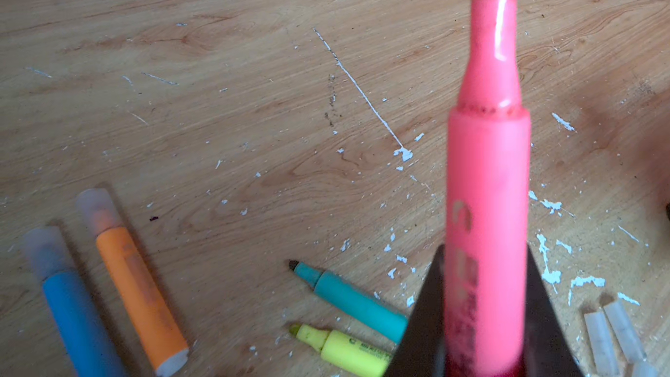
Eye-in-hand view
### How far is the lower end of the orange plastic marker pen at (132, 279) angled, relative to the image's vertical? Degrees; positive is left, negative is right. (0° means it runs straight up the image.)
-25

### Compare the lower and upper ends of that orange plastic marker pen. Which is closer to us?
Lower.

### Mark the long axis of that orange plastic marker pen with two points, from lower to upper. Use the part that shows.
(176, 371) and (89, 189)

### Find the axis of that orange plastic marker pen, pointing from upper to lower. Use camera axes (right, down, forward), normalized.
[0.59, 0.72, -0.36]

